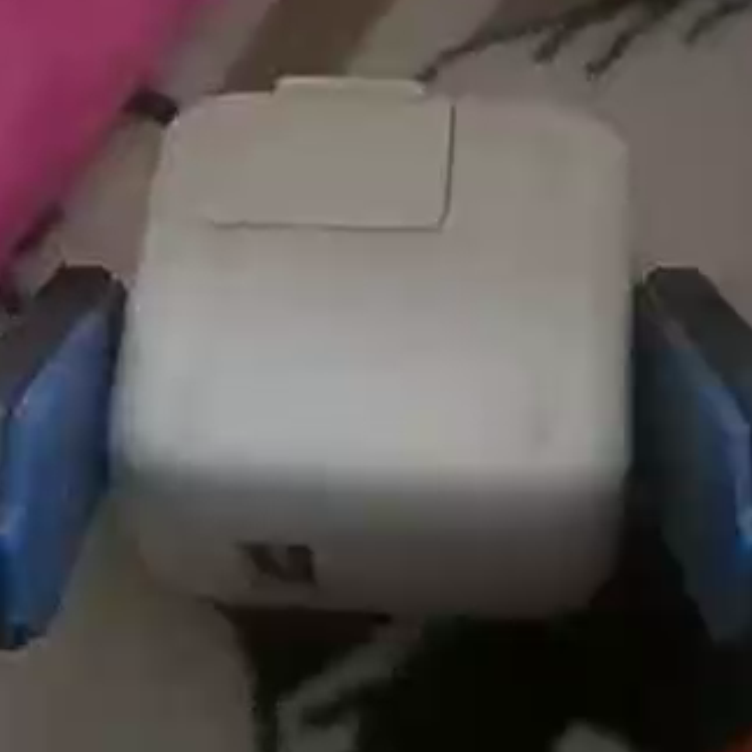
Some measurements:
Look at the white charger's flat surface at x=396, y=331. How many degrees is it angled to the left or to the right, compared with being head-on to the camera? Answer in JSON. {"direction": "left", "degrees": 3}
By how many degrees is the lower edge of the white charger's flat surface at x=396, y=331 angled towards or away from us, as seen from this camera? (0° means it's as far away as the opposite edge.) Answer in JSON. {"direction": "towards", "degrees": 32}
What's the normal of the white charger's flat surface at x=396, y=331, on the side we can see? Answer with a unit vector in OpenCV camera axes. (-0.06, -0.51, -0.86)
